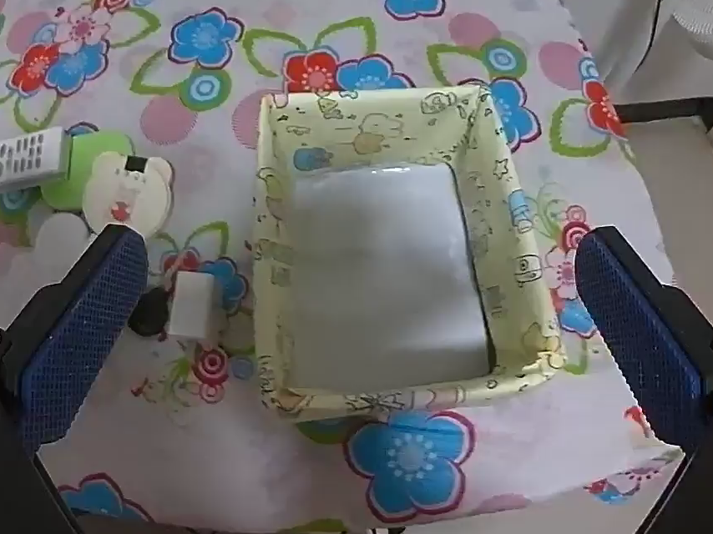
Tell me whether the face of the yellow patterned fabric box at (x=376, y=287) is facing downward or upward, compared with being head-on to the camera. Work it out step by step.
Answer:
Normal (right, down, forward): (0.03, -0.32, -0.95)
Result: Upward.
